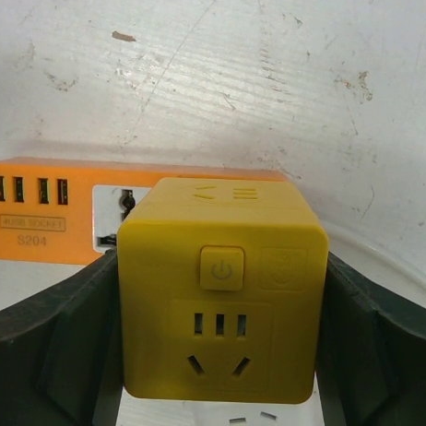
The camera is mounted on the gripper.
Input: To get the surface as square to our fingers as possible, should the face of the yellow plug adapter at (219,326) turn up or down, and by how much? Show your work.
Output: Normal (right, down, forward): (-0.05, 0.17, -0.98)
Fingers: (0.02, -0.78, 0.63)
Result: Turn it 41° down
